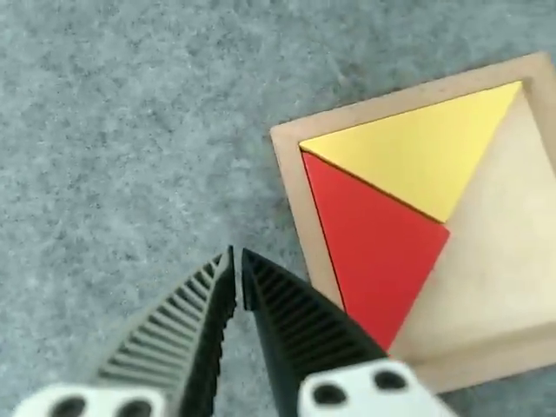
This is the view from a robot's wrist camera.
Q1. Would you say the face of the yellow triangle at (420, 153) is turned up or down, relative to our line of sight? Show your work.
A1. Normal (right, down, forward): (-0.06, -0.15, -0.99)
Result: up

